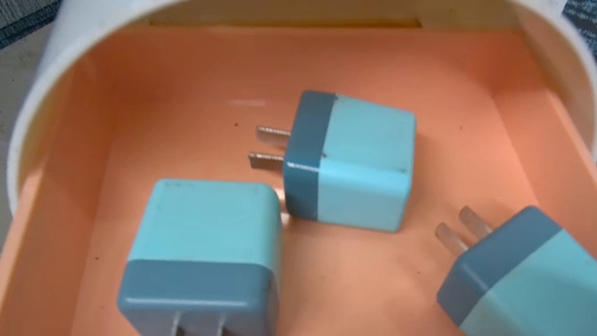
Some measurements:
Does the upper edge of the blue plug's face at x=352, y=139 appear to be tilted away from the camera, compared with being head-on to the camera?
Yes
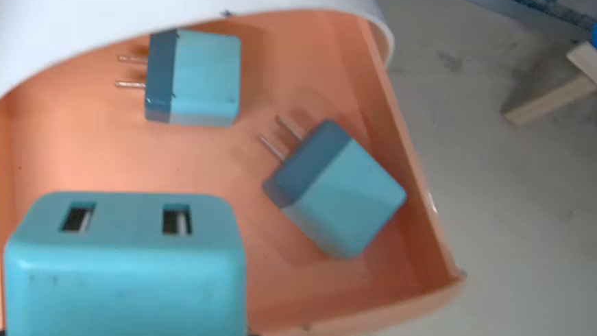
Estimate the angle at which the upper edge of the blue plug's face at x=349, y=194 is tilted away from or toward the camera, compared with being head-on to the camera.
Away by 6°
